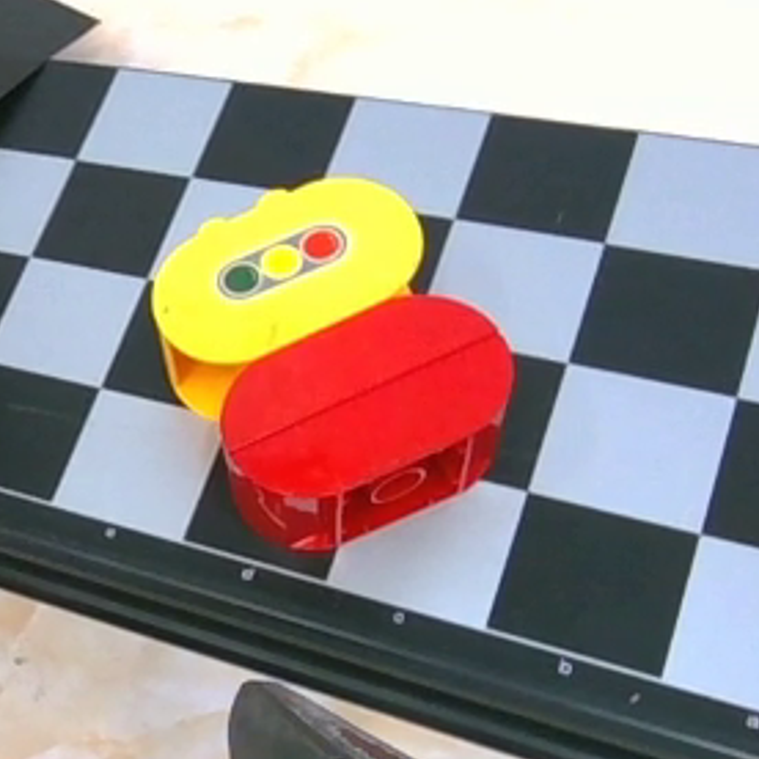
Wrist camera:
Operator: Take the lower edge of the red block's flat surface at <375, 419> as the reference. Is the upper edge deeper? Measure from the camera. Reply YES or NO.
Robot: YES
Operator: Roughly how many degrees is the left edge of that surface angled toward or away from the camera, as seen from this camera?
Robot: toward by 2°
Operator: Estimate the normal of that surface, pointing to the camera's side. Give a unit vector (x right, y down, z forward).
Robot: [0.04, -0.42, -0.91]
